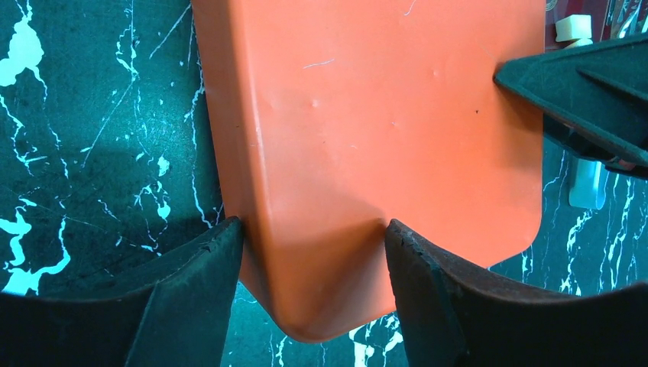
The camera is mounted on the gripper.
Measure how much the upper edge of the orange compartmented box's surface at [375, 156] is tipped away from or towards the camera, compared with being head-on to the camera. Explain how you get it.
Normal (right, down, forward): (0.48, 0.07, -0.87)
Result: 0°
